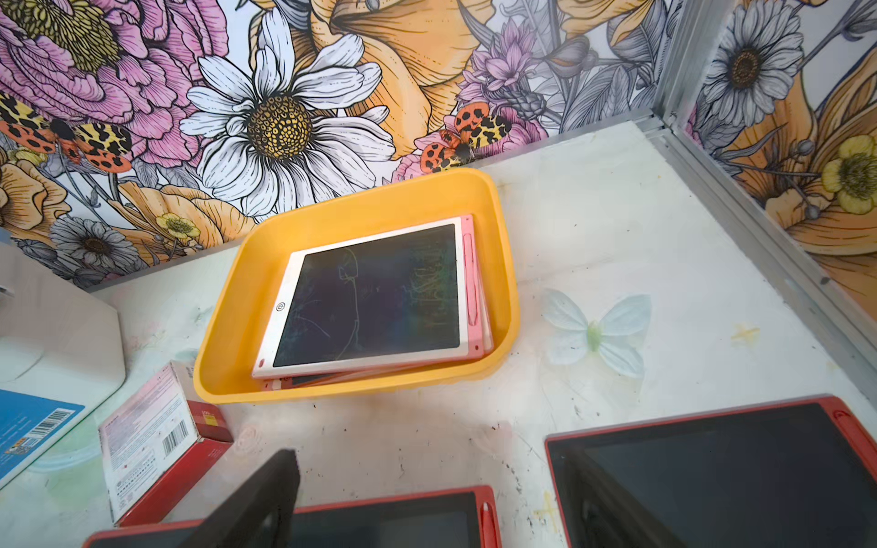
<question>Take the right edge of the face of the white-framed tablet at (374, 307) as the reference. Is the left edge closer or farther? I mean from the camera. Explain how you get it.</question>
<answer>Normal (right, down, forward): (-0.25, -0.57, -0.78)
Result: Farther.</answer>
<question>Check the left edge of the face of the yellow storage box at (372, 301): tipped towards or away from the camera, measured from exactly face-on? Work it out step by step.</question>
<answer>Normal (right, down, forward): (-0.25, -0.57, -0.78)
Result: Away from the camera.</answer>
